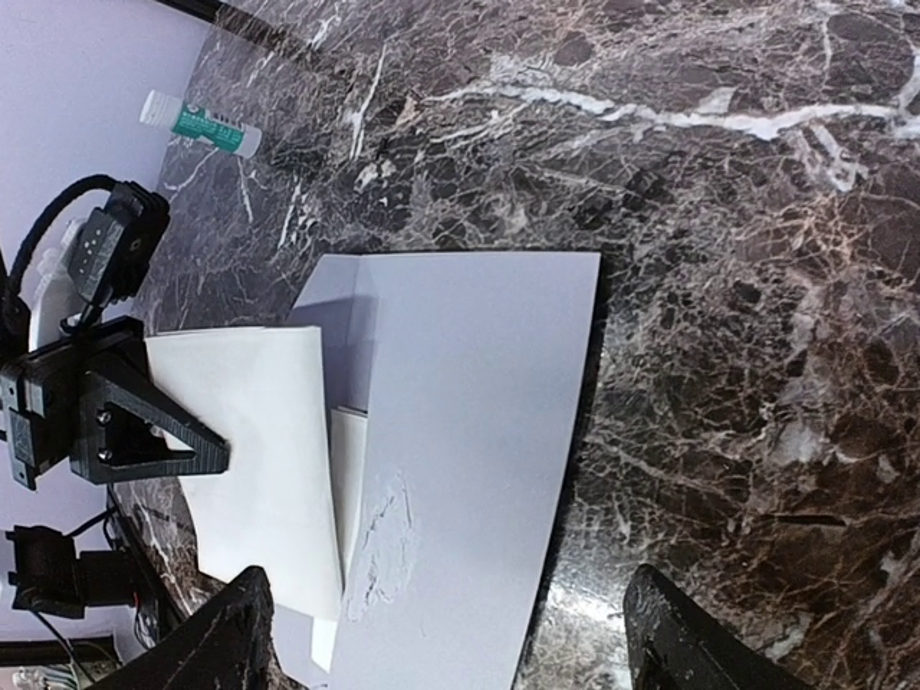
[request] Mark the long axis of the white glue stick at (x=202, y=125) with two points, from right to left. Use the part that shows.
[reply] (x=259, y=144) and (x=144, y=106)
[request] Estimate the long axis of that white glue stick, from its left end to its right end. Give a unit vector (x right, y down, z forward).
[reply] [0.65, 0.11, 0.75]
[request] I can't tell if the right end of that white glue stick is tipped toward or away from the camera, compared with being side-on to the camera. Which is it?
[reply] away from the camera
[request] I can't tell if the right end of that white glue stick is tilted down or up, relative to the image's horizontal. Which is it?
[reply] down
